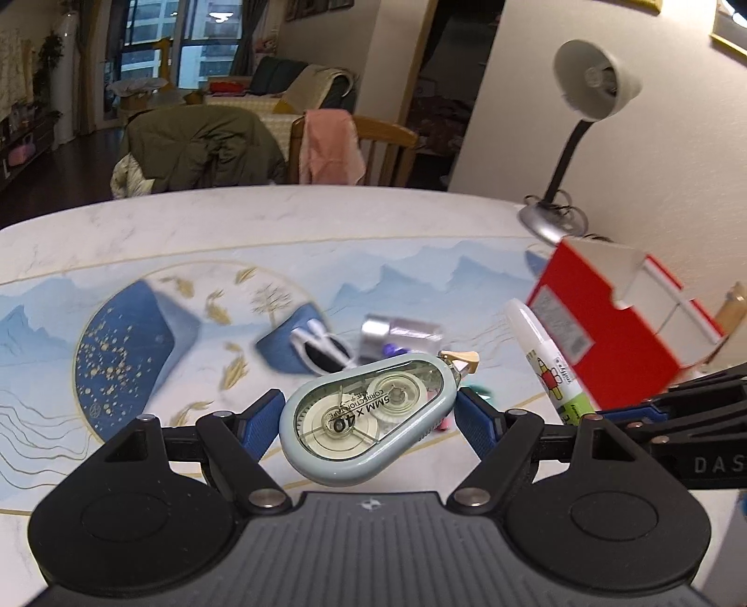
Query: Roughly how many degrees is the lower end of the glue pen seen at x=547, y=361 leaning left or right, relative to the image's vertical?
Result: 30° right
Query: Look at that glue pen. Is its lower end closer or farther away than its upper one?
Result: closer
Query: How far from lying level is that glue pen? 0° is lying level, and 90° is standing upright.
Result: 11°
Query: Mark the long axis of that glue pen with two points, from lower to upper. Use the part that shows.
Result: x=580, y=423 and x=510, y=300
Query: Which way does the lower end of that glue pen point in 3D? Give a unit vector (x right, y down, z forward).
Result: [0.35, 0.79, -0.51]
